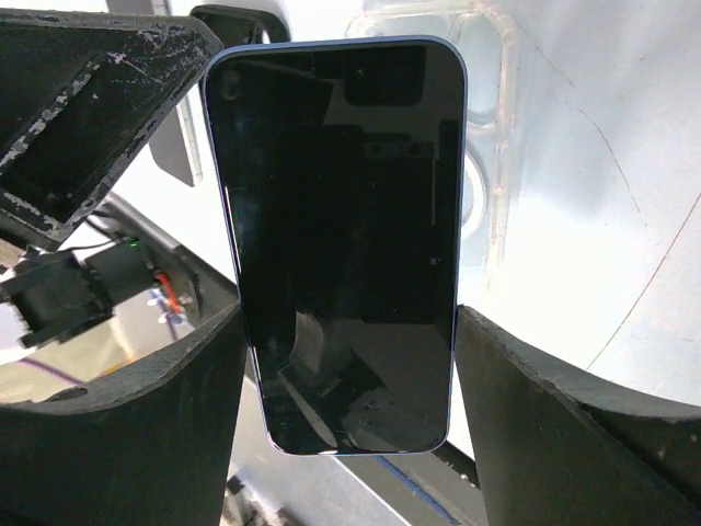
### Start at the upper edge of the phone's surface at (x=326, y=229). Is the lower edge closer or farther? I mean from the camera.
farther

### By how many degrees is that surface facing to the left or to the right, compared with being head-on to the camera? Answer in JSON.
{"direction": "left", "degrees": 5}

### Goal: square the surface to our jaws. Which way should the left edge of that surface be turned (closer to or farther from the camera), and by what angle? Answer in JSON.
{"turn": "closer", "degrees": 1}

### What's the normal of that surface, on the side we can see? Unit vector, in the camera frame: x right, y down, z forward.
(-0.02, 0.37, -0.93)

